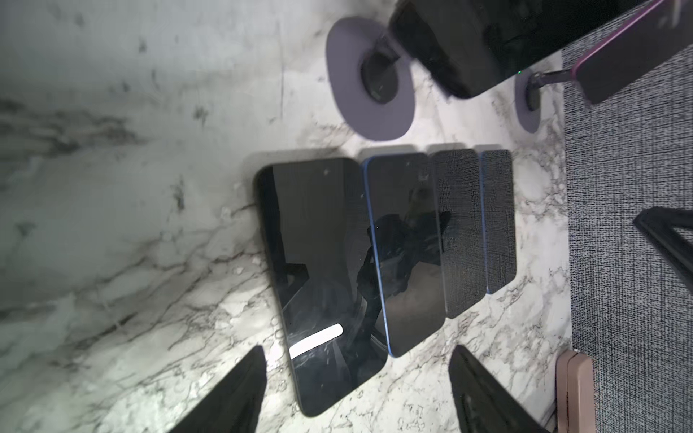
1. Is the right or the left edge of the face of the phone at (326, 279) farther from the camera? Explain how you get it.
Normal (right, down, forward): [0.53, 0.01, -0.85]
Result: the right edge
